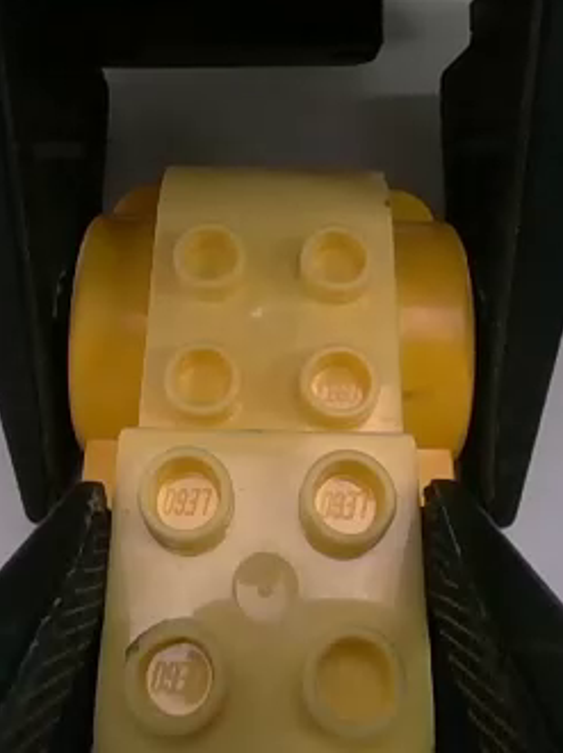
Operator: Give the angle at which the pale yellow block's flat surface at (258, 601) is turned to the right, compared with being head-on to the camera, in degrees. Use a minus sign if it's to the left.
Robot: 1
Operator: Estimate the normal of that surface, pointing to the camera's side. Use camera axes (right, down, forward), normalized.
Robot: x=0.04, y=-0.35, z=-0.94
